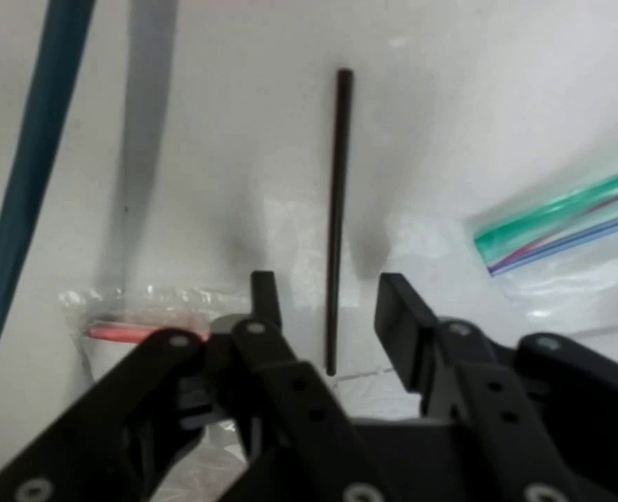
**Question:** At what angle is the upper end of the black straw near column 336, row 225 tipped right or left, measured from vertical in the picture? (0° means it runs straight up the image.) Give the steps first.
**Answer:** Ends: upper column 344, row 68; lower column 328, row 375
Result: right by 3 degrees

